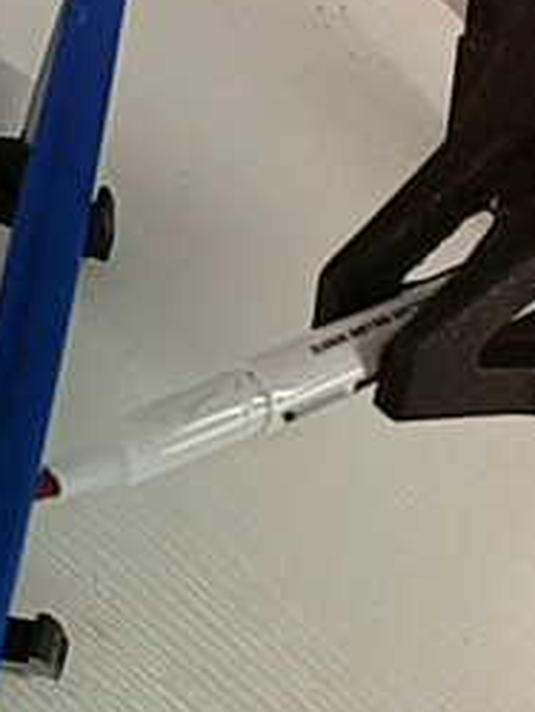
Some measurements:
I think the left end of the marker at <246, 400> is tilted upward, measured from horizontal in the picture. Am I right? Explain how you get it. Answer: Ends: left <36, 497>; right <453, 297>
Result: No
